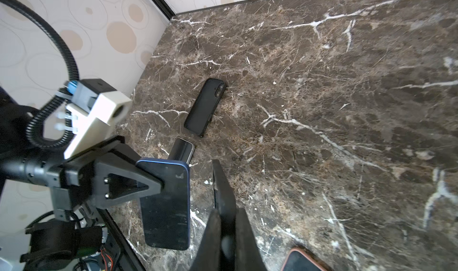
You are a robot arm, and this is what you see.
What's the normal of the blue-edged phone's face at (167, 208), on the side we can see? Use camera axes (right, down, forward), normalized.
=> (-0.07, 0.34, -0.94)
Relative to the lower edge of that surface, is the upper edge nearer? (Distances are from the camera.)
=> yes
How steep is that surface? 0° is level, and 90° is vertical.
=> 44 degrees
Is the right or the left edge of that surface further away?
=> left
